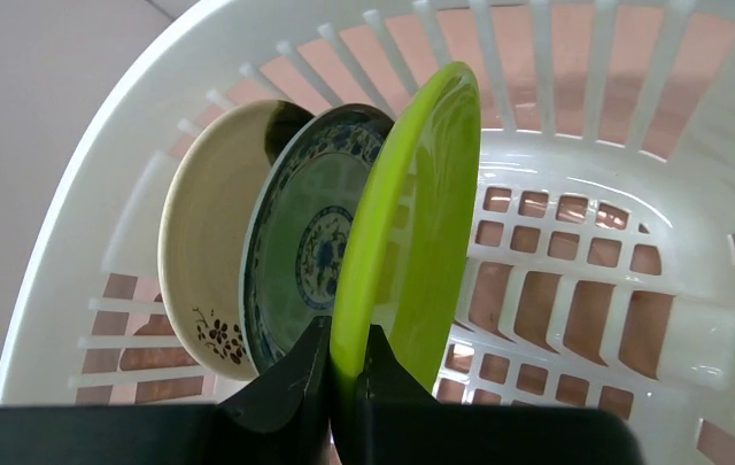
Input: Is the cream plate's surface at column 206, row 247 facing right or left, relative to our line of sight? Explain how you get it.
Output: Normal (right, down, forward): x=0.94, y=0.12, z=-0.33
Result: right
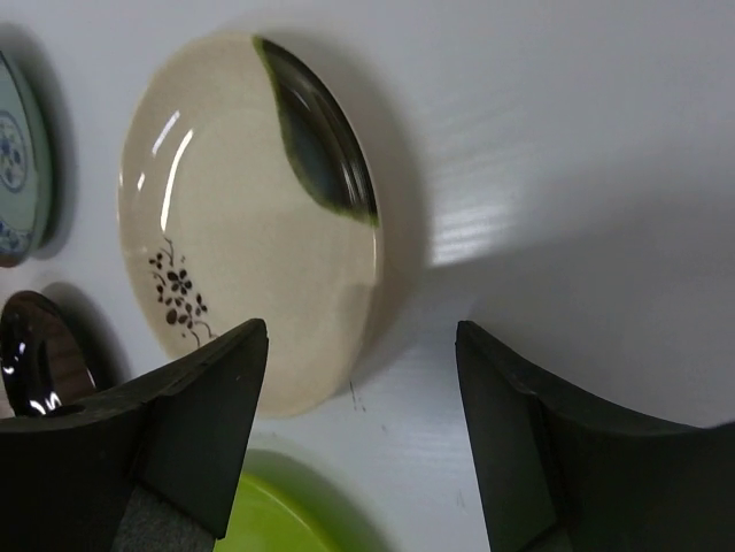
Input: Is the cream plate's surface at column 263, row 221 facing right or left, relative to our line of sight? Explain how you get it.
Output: Normal (right, down, forward): x=-0.56, y=0.19, z=-0.81
Result: left
